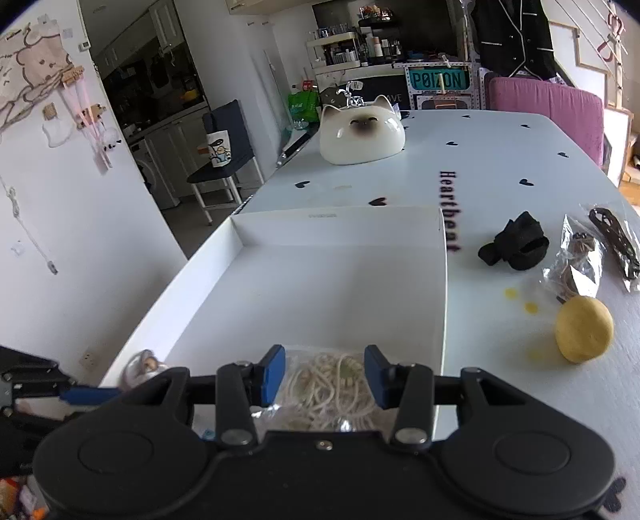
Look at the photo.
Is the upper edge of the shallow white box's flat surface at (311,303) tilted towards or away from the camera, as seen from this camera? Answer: away from the camera
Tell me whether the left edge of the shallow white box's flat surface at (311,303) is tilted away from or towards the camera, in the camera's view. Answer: away from the camera
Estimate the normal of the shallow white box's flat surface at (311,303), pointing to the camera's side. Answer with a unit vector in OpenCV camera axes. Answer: x=-0.24, y=-0.75, z=-0.61
